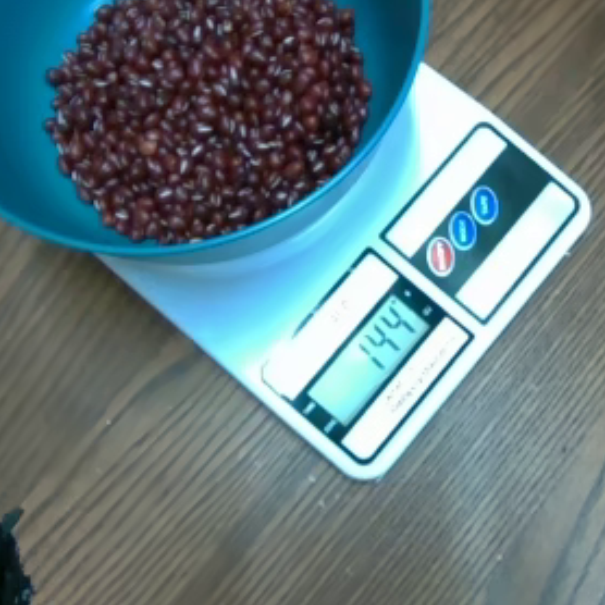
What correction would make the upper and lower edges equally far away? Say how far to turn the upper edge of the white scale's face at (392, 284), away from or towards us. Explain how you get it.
Normal (right, down, forward): x=-0.04, y=-0.17, z=-0.98
Result: Turn it 12 degrees towards us.
